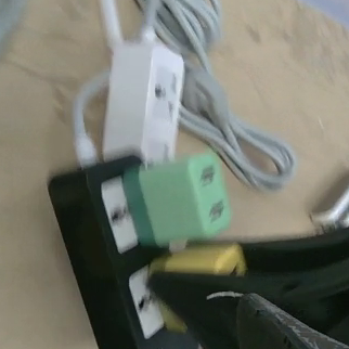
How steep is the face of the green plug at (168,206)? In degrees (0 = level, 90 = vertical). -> 73°
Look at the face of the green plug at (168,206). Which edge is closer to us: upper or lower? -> upper
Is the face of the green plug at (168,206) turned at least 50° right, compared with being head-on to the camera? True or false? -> false
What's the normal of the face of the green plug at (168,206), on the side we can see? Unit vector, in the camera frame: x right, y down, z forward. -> (-0.49, 0.18, -0.85)
